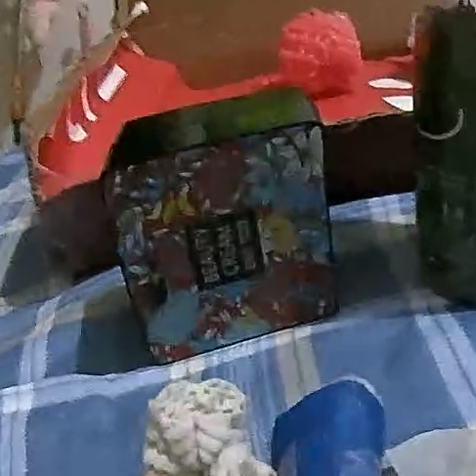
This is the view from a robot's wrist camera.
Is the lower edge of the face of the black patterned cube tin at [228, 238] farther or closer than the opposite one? Farther
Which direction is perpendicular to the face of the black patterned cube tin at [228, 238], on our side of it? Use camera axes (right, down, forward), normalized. [0.07, 0.45, -0.89]
